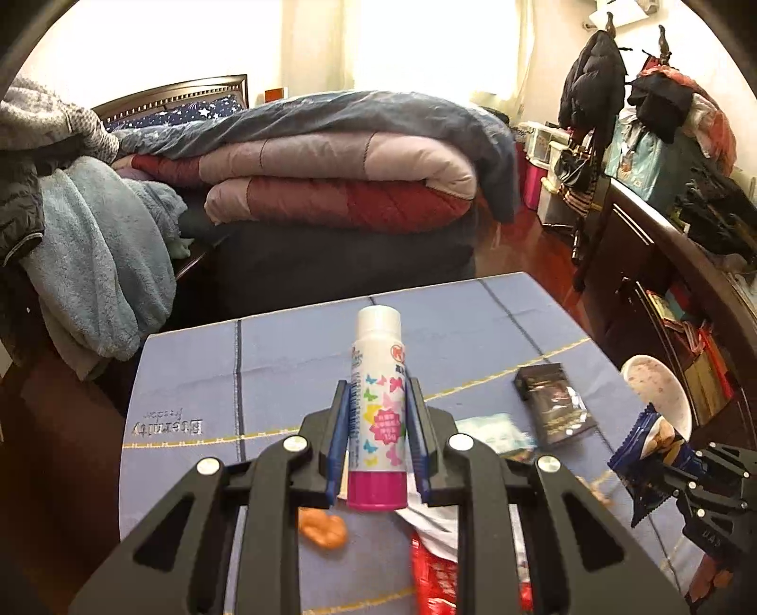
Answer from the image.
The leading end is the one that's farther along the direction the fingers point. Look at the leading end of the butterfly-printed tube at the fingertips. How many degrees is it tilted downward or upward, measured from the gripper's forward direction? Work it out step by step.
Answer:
Ends: upper column 379, row 305; lower column 376, row 510
Axis, lower to upper (right, down, forward): [0.02, -0.84, 0.55]
Fingers: [-0.01, -0.24, 0.97]
Result: upward by 43 degrees
